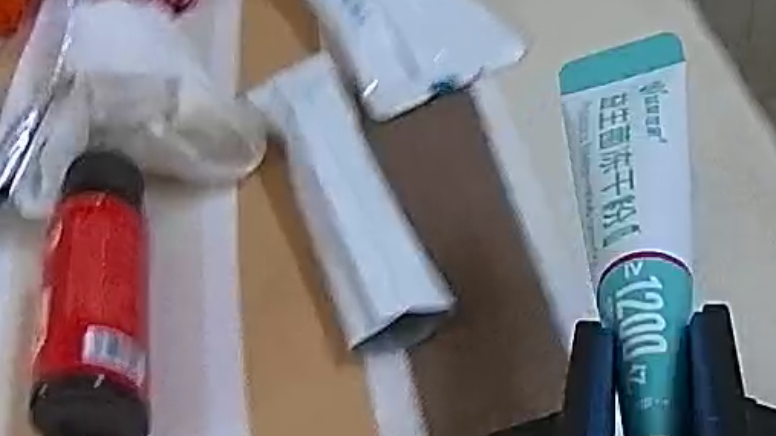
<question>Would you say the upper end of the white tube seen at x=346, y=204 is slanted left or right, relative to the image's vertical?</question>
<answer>left</answer>
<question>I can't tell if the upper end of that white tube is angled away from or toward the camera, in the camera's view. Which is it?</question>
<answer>away</answer>
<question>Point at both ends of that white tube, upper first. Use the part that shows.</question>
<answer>x=290, y=64 and x=407, y=342</answer>
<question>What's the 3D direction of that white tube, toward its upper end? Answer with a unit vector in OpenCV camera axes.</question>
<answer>(-0.29, -0.62, 0.72)</answer>
